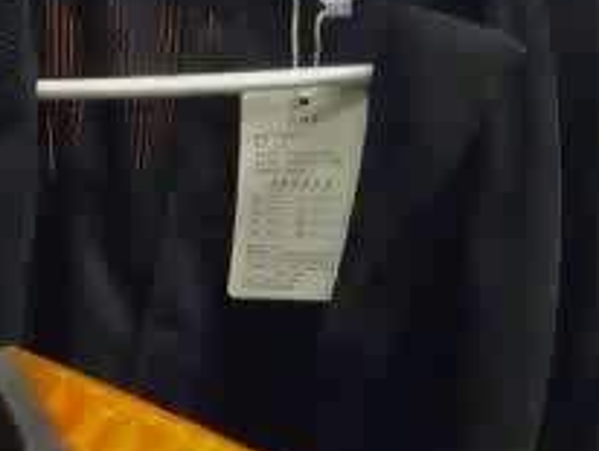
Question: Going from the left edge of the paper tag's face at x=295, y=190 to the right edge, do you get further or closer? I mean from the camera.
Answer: closer

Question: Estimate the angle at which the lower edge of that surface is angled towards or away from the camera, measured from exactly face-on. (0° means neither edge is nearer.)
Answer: 4° away

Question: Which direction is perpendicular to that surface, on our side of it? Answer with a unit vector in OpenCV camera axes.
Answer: (-0.20, 0.10, -0.97)

